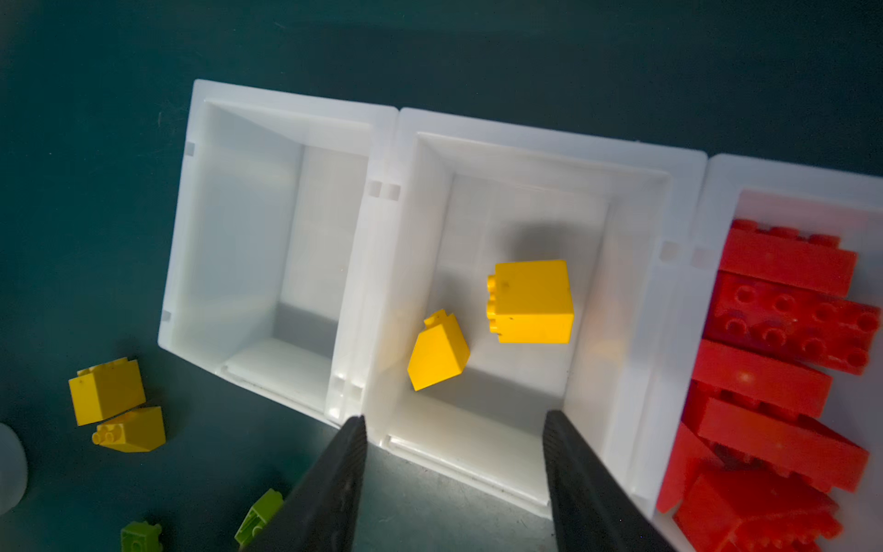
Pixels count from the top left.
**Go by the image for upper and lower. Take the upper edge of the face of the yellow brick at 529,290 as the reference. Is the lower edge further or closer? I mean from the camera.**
closer

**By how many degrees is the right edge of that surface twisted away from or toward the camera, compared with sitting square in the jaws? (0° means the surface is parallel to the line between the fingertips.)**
toward by 10°

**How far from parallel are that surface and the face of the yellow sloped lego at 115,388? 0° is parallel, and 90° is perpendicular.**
75°

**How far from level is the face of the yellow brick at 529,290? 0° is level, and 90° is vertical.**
22°

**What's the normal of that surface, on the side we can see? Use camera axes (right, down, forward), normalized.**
x=-0.17, y=-0.27, z=-0.95

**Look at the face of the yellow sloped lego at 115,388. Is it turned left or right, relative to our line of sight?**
right

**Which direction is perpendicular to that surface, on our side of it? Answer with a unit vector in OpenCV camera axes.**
x=0.89, y=-0.26, z=-0.36

